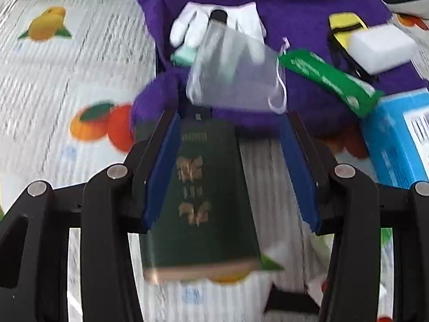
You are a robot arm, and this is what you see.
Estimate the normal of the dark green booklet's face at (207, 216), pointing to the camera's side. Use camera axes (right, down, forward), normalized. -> x=0.11, y=-0.30, z=-0.95
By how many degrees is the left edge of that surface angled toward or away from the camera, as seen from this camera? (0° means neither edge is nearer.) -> 5 degrees toward
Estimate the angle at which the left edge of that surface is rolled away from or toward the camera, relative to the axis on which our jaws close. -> 8 degrees toward
